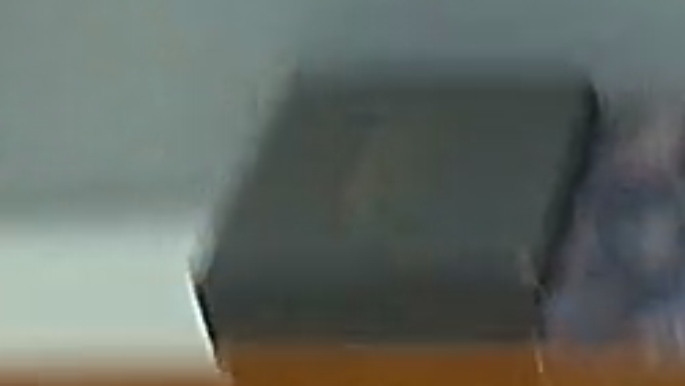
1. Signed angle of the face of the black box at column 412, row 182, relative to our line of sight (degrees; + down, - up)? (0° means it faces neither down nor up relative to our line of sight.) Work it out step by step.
Normal (right, down, forward): (-0.23, -0.80, -0.55)
Result: -56
